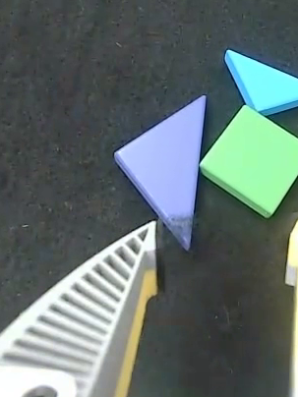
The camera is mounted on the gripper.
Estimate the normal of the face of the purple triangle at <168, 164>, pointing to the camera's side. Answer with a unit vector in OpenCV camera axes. (0.01, -0.27, -0.96)
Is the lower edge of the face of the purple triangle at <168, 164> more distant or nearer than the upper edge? nearer
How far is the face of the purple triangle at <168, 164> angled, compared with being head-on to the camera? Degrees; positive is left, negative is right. -3
